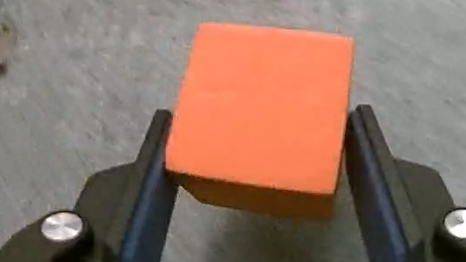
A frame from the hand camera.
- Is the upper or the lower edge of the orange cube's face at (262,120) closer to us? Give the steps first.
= Normal (right, down, forward): [-0.17, -0.37, -0.92]
Result: the lower edge
